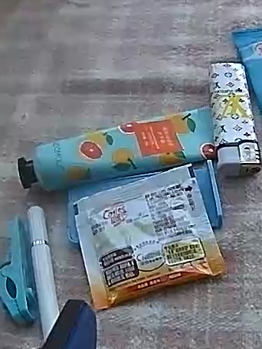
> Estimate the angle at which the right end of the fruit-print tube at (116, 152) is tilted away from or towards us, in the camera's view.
10 degrees away from us
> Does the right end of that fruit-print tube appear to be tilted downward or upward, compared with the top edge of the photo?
upward
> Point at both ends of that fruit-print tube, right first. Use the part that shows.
(213, 129) and (19, 177)
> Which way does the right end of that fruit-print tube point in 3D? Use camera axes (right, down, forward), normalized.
[0.95, -0.24, 0.18]
